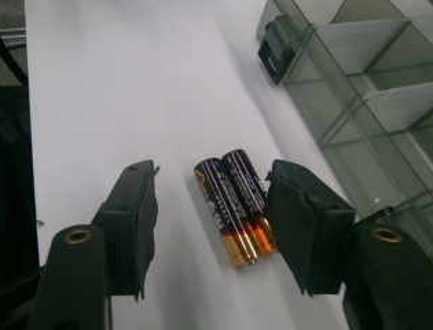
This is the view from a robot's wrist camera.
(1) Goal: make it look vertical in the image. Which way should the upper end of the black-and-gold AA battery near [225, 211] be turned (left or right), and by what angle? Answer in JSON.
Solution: {"turn": "right", "degrees": 23}
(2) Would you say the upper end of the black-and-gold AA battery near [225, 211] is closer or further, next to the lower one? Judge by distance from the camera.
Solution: Further.
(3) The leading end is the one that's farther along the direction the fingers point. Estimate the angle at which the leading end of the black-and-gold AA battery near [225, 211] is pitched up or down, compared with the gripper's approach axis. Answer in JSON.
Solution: {"direction": "up", "degrees": 45}
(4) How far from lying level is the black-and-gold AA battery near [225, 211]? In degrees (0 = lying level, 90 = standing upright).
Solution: 0 degrees.
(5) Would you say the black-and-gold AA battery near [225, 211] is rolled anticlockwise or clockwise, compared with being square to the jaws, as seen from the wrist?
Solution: Anticlockwise.
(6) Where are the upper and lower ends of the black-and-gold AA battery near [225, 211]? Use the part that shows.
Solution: [204, 160] and [248, 265]
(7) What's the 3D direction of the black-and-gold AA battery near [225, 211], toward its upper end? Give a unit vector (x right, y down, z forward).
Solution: (-0.37, -0.84, 0.40)
